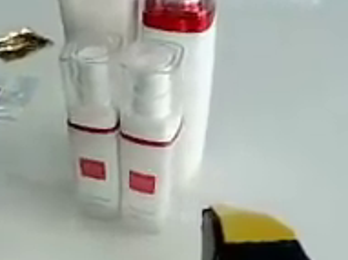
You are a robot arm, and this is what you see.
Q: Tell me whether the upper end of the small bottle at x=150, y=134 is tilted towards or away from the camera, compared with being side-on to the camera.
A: Towards
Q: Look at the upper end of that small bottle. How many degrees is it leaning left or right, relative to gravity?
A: Right by 2°
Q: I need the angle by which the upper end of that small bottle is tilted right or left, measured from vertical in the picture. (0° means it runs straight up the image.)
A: Right by 4°
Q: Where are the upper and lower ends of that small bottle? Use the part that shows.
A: x=153, y=38 and x=141, y=229
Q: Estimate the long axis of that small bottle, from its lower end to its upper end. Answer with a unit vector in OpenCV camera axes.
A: [0.07, -0.80, -0.60]
